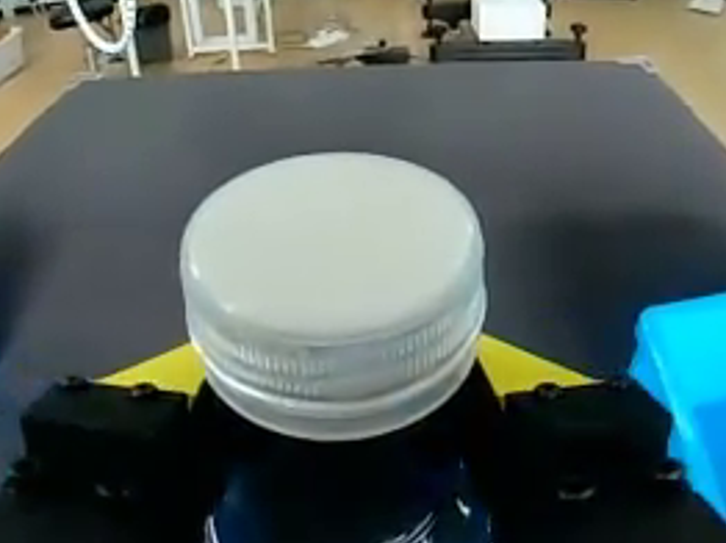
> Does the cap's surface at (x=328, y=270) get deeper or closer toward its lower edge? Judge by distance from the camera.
Closer.
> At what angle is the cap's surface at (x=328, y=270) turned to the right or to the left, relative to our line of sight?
4° left.
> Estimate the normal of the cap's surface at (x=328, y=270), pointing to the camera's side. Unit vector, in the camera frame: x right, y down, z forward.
x=-0.02, y=-0.61, z=-0.79
